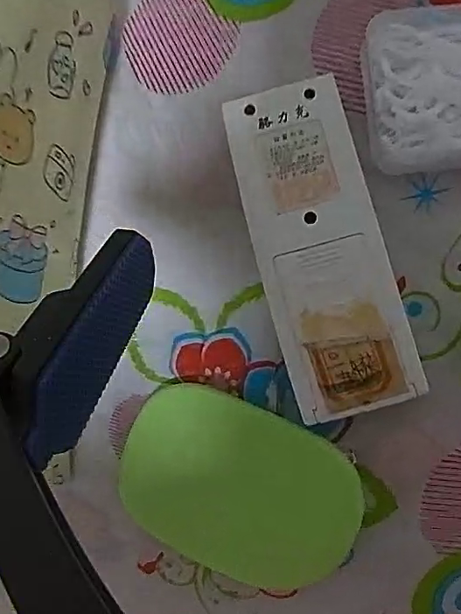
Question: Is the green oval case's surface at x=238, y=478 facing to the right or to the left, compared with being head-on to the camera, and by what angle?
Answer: To the left by 17 deg.

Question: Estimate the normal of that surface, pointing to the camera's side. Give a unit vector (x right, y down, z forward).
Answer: (-0.29, -0.02, -0.96)

